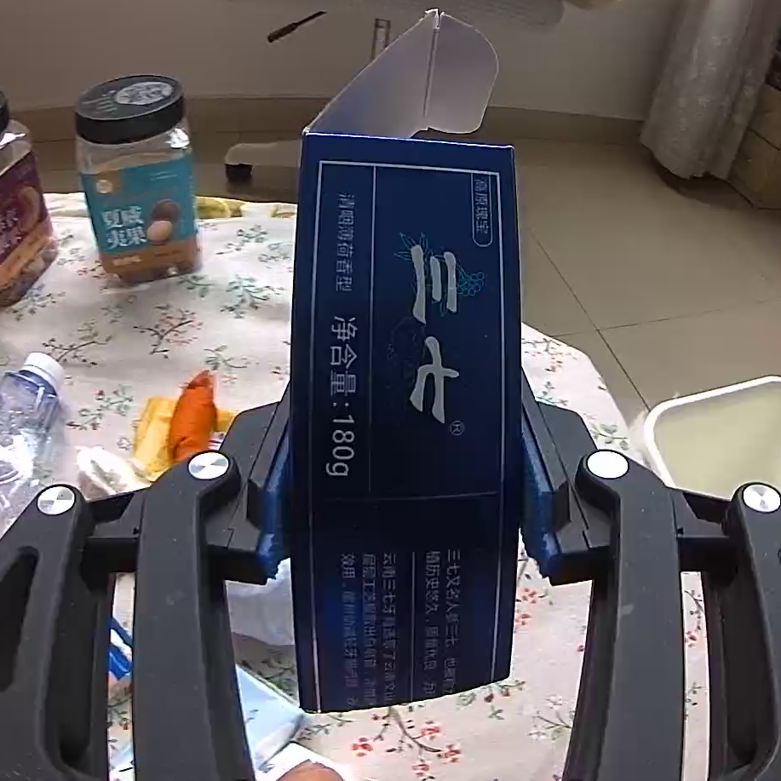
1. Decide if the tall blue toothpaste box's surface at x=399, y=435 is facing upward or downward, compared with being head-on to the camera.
down
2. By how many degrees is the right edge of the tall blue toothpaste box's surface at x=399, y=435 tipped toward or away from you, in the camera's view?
8° away
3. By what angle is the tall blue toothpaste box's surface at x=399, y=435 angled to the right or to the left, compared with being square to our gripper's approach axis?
9° right
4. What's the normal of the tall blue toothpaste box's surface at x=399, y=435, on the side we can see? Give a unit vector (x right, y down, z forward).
[0.12, 0.14, -0.98]
